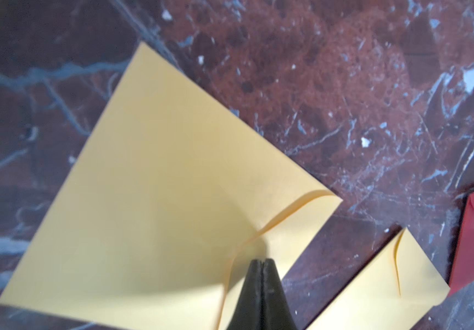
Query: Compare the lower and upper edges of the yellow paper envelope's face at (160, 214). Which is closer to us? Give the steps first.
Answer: Normal (right, down, forward): (0.14, 0.30, -0.94)
Result: upper
